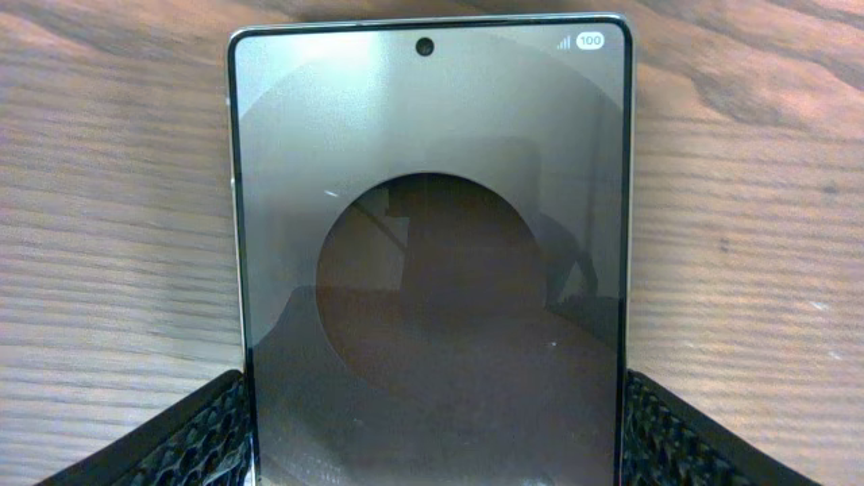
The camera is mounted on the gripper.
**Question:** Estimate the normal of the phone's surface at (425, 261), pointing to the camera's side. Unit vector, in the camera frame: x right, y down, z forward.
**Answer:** [-0.03, 0.13, -0.99]

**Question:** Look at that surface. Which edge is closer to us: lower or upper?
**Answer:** upper

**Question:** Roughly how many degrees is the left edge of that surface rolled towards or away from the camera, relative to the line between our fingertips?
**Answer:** away by 1 degree

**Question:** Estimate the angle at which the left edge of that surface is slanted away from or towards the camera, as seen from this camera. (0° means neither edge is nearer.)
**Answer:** away by 2 degrees

